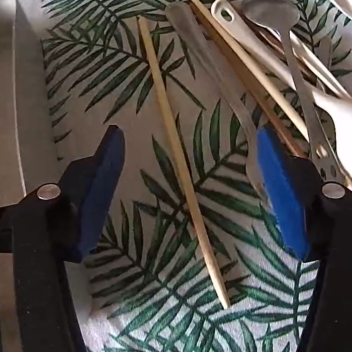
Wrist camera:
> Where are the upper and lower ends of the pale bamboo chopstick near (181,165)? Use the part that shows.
(141,16) and (226,308)
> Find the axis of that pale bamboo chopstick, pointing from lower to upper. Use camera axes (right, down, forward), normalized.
x=-0.26, y=-0.95, z=0.19
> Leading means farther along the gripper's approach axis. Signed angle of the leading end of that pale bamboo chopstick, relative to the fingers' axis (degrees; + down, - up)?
-41
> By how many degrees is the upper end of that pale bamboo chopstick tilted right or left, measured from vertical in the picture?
16 deg left
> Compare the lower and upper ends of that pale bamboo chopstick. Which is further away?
upper
